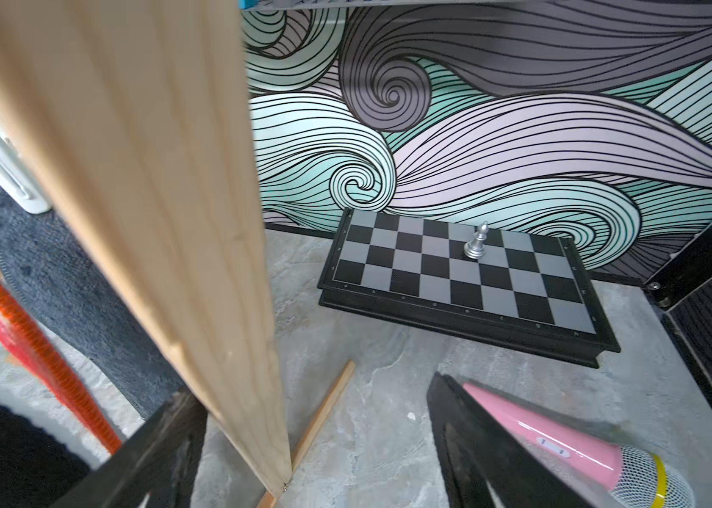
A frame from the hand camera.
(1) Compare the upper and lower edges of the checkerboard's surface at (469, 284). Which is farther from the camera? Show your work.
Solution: Normal (right, down, forward): [0.03, -0.70, -0.72]
Result: upper
